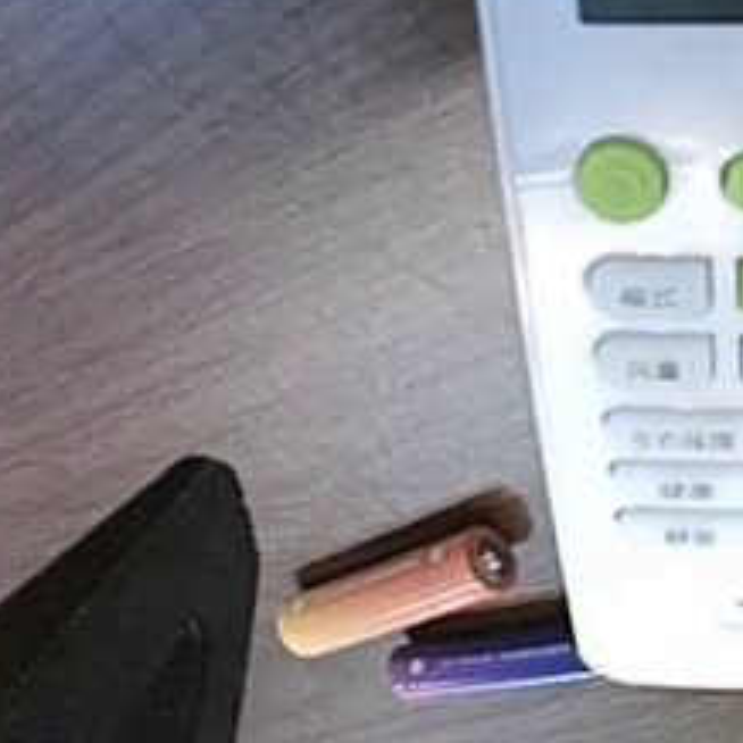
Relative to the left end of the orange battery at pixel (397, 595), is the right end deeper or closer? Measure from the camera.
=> closer
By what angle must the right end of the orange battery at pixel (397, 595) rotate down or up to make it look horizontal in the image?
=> turn it down by 19 deg
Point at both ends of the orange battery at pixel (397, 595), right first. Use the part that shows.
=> (514, 553) and (278, 633)
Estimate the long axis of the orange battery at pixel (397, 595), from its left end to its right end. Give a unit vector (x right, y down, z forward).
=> x=0.71, y=-0.37, z=-0.60
